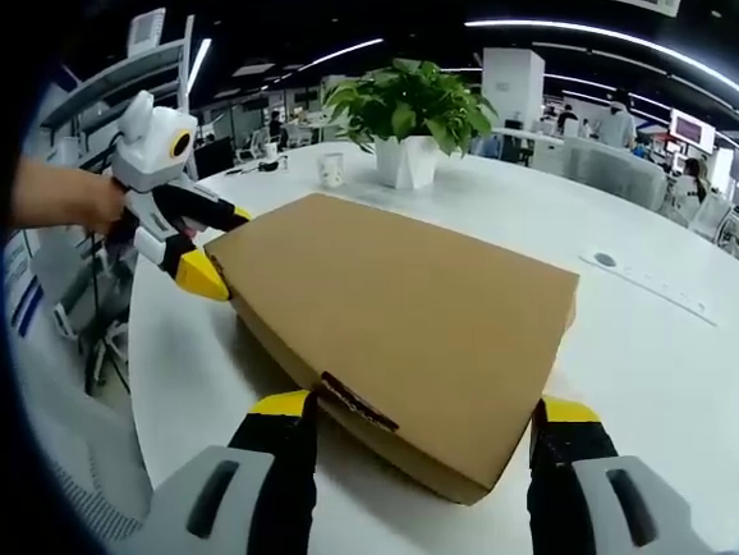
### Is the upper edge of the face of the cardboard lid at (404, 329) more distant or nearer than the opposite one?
more distant

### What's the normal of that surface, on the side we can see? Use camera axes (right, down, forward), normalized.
(-0.11, -0.81, -0.58)

